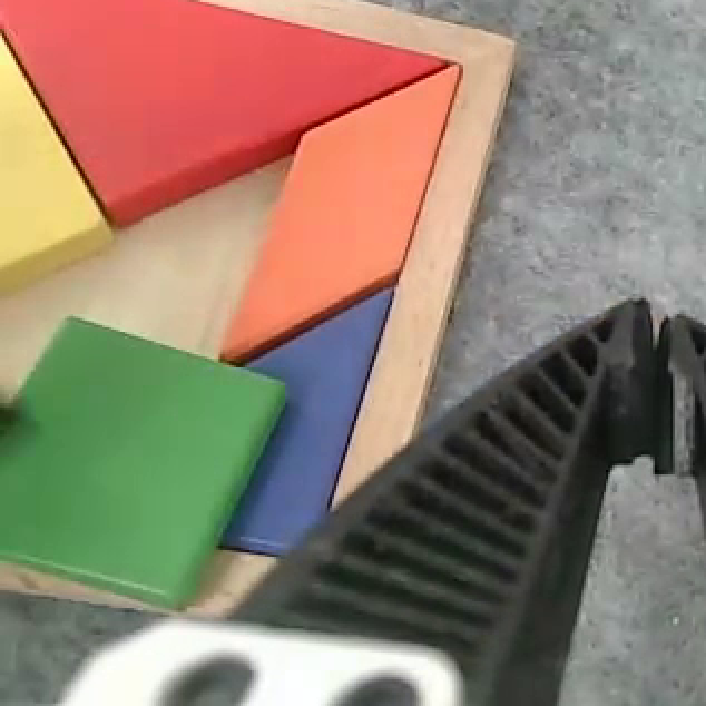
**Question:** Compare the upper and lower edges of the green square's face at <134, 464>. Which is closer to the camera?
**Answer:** the lower edge

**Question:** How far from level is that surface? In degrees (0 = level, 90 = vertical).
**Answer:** 4 degrees

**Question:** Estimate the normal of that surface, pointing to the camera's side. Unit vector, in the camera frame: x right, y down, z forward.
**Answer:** x=-0.04, y=-0.40, z=-0.92

